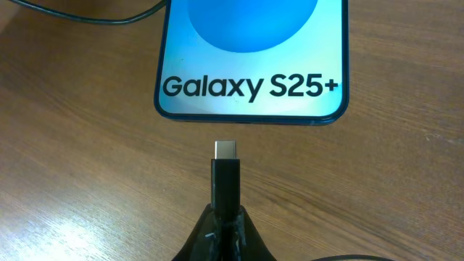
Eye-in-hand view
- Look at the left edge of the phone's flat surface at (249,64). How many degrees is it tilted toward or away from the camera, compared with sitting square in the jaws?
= away by 13°
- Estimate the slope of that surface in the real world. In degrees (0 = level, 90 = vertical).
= 8°
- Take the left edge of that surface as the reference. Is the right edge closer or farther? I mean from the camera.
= closer
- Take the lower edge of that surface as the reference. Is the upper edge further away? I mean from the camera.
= yes
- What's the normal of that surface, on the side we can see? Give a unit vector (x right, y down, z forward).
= [-0.21, -0.20, -0.96]
